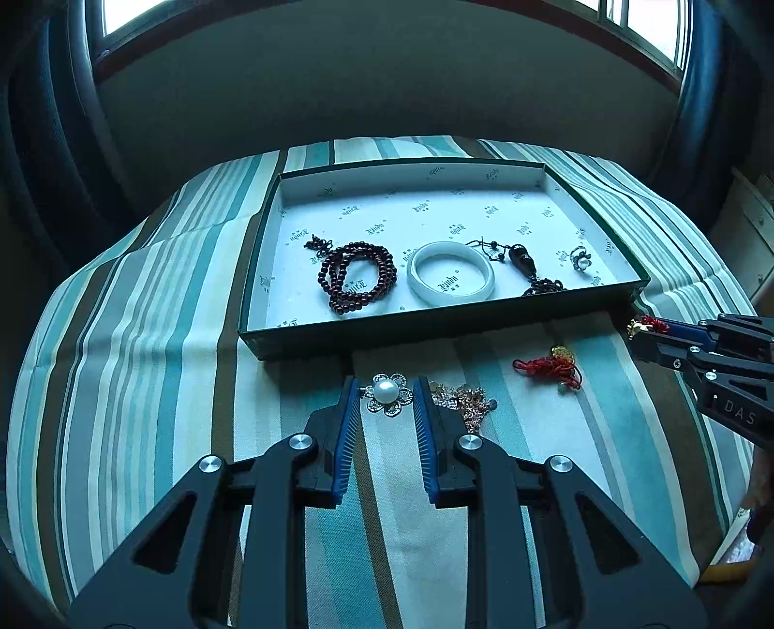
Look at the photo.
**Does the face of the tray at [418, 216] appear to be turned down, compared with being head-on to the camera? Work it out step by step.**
Normal (right, down, forward): [-0.01, -0.60, -0.80]
Result: No.

